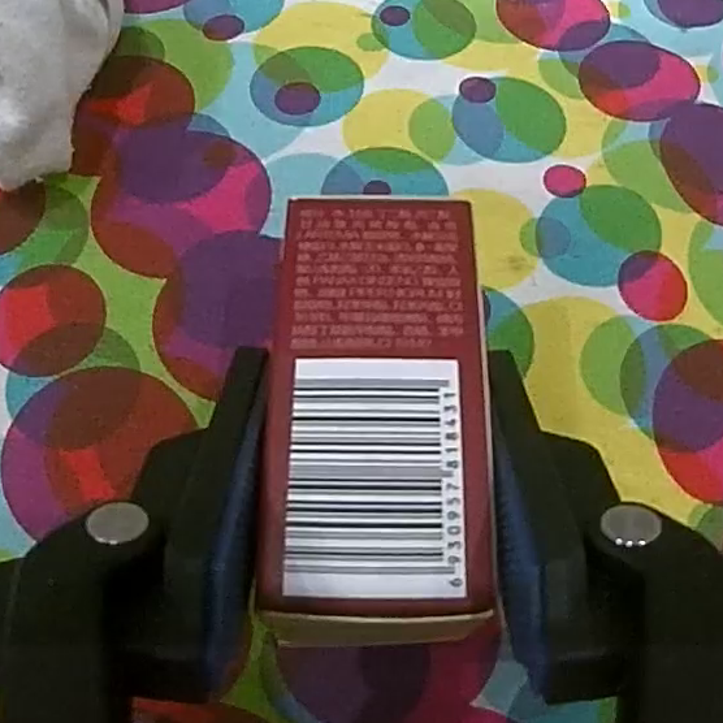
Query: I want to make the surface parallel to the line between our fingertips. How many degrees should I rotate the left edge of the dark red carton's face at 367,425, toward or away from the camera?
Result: turn it toward the camera by 1 degree
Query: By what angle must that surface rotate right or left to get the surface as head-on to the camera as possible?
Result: turn it right by 1 degree
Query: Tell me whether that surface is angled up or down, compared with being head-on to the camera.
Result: up
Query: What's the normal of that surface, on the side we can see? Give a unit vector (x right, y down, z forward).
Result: [-0.02, -0.42, -0.91]
